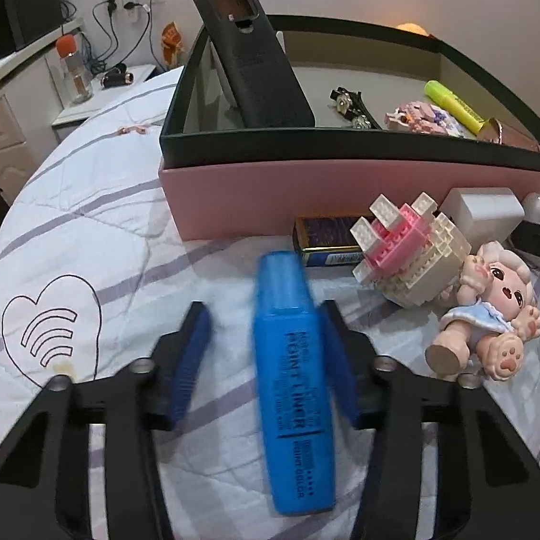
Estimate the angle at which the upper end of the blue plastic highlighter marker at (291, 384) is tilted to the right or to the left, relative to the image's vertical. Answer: Left by 7°.
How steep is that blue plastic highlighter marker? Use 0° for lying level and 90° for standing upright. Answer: 5°.
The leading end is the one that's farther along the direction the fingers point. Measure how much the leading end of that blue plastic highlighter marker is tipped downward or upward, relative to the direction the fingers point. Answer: Up by 42°.
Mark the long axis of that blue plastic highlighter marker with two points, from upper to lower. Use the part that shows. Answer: (274, 252) and (306, 513)
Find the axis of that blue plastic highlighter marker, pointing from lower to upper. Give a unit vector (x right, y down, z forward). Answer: x=-0.11, y=-0.90, z=0.42
